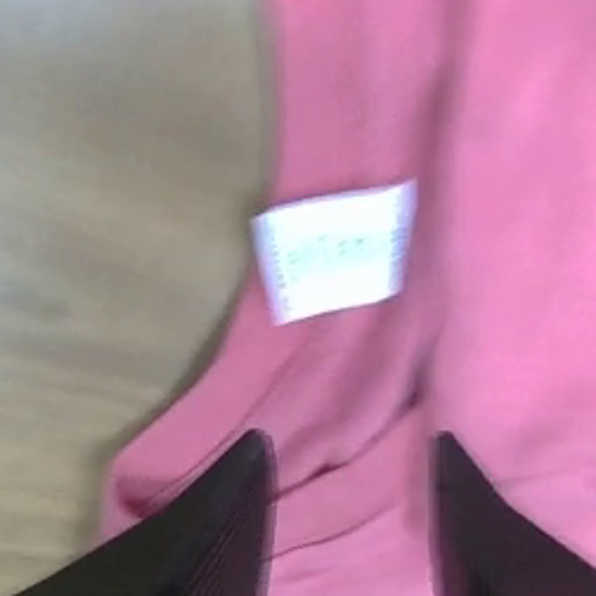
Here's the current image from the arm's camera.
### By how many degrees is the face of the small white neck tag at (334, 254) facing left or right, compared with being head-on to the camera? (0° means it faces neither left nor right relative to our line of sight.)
13° right.

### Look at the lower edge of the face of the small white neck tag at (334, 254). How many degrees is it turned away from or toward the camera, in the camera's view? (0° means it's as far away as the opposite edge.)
13° away.

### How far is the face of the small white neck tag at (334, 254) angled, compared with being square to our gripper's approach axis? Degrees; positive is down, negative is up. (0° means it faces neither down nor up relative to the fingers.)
-32

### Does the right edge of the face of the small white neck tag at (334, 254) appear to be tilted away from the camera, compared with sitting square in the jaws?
Yes.

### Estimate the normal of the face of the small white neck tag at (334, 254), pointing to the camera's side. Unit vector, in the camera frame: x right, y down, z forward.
(0.18, 0.26, -0.95)

